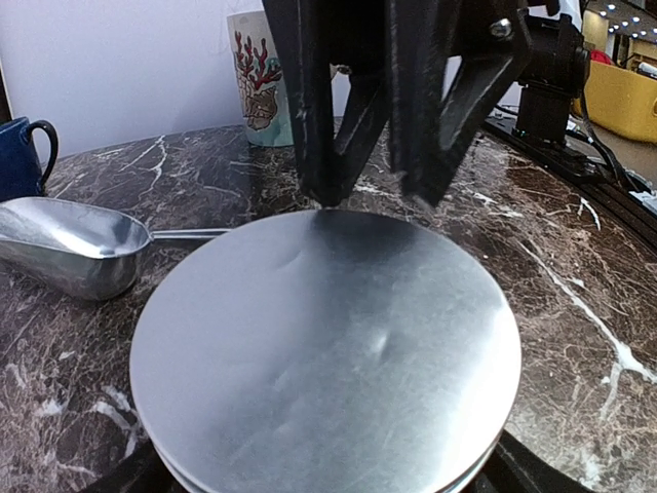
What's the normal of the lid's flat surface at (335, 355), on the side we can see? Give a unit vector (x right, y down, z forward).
[-0.02, -0.74, -0.67]

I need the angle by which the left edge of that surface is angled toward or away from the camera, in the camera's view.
0 degrees

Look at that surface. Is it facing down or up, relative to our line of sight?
up

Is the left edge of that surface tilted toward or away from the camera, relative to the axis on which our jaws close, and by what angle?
0 degrees

